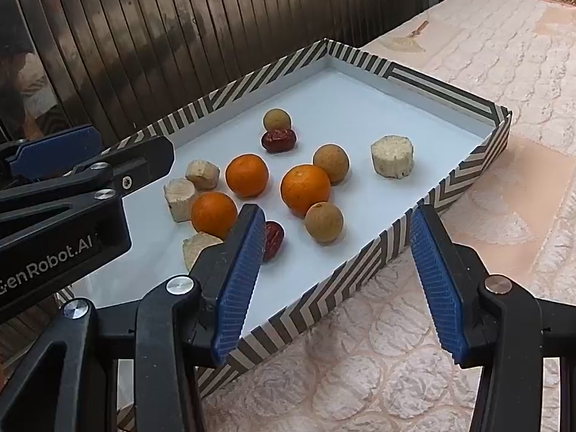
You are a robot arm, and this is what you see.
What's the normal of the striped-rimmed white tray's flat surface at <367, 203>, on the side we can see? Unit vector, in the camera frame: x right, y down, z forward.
x=-0.21, y=-0.63, z=-0.75
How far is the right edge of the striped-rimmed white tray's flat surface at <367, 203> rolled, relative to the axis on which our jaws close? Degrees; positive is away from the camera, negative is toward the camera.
-8
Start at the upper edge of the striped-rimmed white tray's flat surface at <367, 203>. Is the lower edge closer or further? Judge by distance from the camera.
closer
